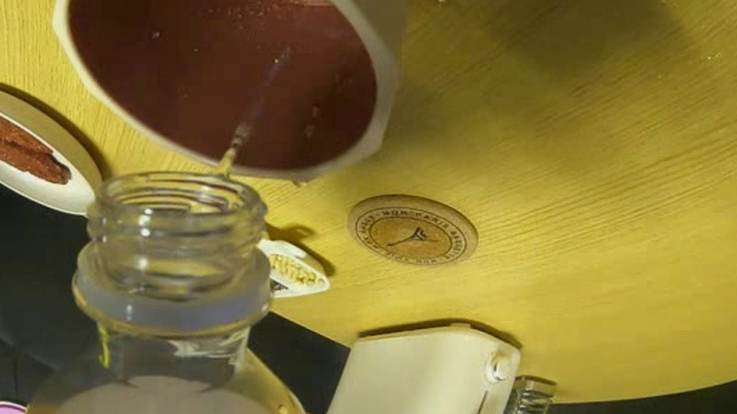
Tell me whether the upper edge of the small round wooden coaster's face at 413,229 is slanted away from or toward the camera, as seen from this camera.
toward
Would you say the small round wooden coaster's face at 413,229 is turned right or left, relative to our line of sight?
left
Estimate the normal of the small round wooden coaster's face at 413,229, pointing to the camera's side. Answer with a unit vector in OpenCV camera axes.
(-0.25, 0.79, -0.56)
